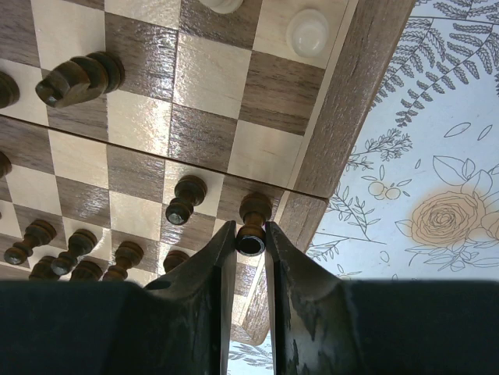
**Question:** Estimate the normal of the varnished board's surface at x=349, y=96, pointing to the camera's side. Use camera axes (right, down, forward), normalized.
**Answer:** x=-0.11, y=0.52, z=-0.85

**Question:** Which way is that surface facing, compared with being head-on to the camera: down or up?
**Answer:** down

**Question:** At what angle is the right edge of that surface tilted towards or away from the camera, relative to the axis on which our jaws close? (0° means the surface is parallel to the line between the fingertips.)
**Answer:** 6° towards

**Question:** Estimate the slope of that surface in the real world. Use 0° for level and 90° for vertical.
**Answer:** 1°

